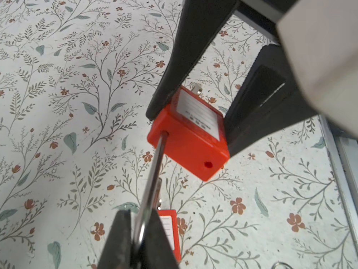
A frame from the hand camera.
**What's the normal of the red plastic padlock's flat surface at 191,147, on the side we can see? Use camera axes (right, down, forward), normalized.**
[-0.10, 0.52, -0.85]

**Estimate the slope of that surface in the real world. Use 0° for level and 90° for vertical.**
65 deg

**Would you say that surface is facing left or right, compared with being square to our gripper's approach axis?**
left

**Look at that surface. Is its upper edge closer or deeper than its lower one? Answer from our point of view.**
closer

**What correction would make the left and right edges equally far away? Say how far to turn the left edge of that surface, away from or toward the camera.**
turn it 4 deg toward the camera

